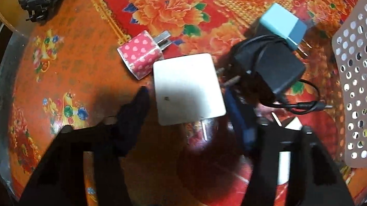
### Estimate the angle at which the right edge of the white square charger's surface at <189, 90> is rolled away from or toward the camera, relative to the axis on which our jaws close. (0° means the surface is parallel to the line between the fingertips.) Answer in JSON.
{"direction": "toward", "degrees": 2}

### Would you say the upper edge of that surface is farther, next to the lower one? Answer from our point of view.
yes

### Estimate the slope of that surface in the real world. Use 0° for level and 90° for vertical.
2 deg

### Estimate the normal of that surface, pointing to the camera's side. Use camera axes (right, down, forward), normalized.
[-0.04, -0.13, -0.99]

